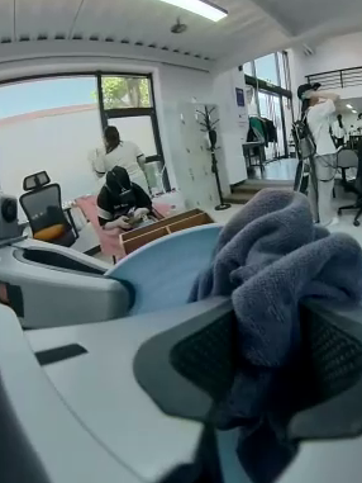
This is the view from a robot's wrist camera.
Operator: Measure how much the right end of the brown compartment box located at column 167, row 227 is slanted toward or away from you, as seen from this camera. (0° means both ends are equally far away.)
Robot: 5° away
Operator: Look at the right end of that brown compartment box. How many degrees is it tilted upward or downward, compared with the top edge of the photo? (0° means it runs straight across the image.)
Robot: 19° up
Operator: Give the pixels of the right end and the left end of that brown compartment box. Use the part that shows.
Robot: column 210, row 213 and column 121, row 243
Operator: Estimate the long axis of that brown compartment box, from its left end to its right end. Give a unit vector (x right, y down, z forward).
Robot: [0.93, -0.35, 0.12]
